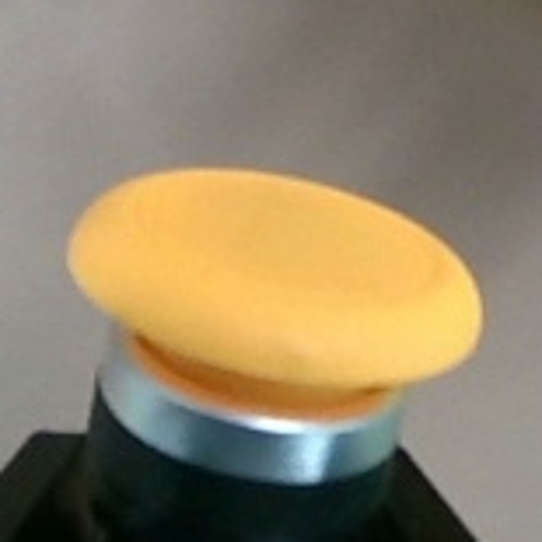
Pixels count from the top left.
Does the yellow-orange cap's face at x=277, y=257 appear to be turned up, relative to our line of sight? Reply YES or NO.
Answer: YES
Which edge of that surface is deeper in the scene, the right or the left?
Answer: Right
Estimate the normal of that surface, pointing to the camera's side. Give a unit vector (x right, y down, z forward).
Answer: (0.16, -0.87, -0.46)
